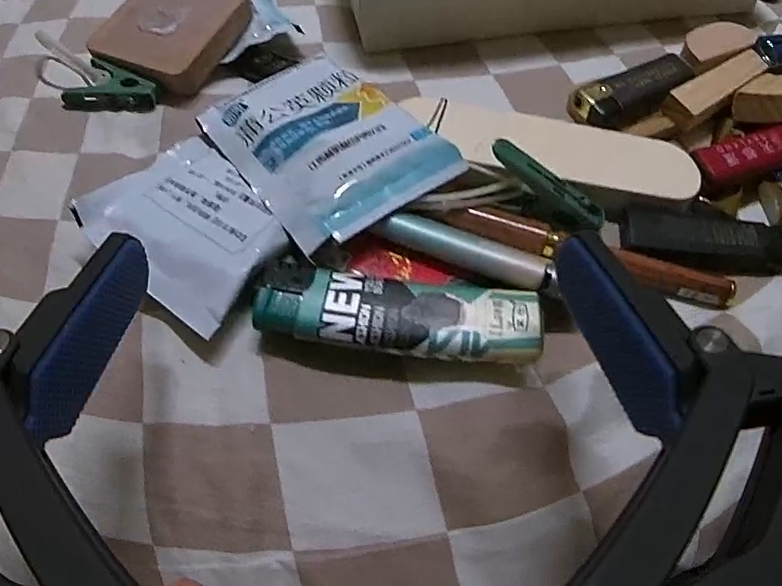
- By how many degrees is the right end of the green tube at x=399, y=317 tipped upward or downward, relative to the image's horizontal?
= down by 8 degrees
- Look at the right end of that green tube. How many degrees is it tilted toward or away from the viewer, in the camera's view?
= away by 2 degrees
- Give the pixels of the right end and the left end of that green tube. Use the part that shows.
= x=544, y=332 and x=255, y=291
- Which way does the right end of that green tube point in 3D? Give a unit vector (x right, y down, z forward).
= [0.99, 0.16, 0.00]
